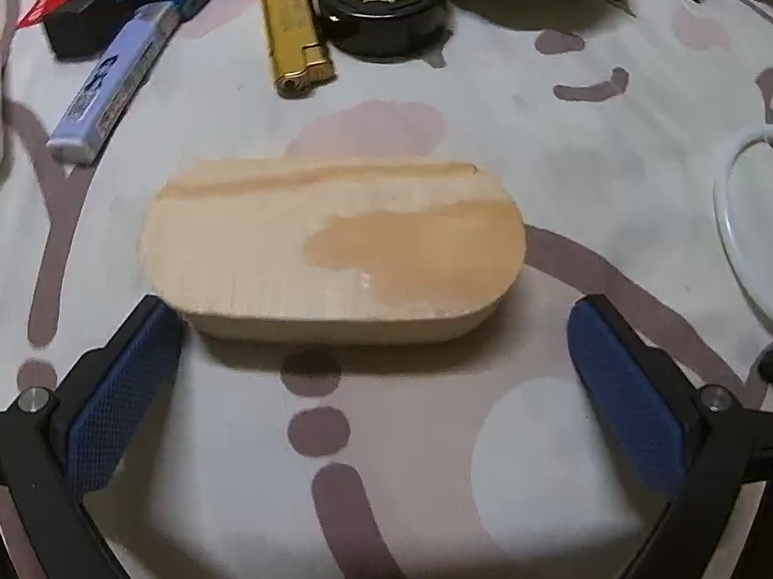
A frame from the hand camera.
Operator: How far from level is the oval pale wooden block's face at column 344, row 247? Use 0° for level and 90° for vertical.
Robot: 4°
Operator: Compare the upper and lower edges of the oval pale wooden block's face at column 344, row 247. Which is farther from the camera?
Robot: Upper
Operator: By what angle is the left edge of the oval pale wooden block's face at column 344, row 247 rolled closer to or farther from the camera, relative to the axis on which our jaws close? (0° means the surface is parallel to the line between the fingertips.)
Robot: Farther by 4°
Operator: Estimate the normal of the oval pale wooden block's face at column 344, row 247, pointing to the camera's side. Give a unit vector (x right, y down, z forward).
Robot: x=-0.02, y=-0.28, z=-0.96
